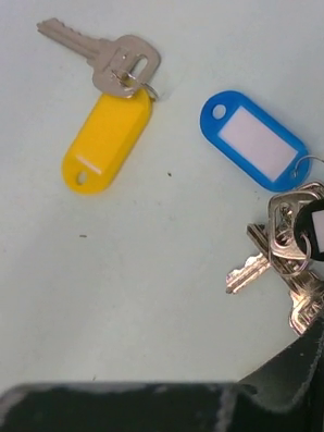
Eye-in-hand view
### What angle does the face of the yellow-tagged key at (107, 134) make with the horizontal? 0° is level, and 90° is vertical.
1°

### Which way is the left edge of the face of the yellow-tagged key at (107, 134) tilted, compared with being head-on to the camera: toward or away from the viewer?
Away

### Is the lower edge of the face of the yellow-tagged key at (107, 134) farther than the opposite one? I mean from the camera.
No

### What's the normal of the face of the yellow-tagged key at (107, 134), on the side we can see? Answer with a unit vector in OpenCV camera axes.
[-0.47, -0.12, -0.87]

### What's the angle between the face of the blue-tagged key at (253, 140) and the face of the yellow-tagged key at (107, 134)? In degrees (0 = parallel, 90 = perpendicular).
3°

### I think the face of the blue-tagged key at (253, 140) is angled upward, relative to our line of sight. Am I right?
Yes

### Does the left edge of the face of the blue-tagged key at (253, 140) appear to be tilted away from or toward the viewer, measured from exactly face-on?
Away

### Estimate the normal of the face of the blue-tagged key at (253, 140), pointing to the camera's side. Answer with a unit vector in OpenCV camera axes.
[-0.51, -0.13, -0.85]

